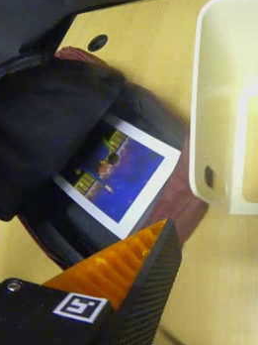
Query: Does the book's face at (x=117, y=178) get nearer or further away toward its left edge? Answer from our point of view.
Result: Further away.
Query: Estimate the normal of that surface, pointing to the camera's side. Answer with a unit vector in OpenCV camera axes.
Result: (-0.48, -0.30, -0.82)
